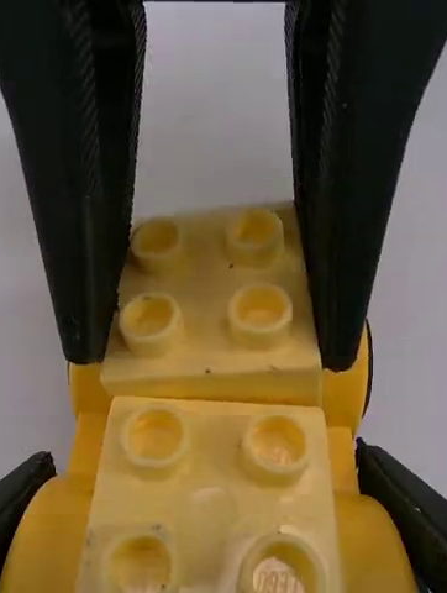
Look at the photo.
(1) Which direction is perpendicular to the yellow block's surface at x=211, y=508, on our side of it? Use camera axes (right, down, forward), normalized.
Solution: [0.02, -0.62, -0.78]
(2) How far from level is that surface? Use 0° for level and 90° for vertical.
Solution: 2 deg
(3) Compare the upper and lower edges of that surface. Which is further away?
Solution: the upper edge
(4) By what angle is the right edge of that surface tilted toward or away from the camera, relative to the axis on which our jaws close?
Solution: 0 deg
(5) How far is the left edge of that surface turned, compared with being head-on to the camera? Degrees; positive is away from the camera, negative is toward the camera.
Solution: 0
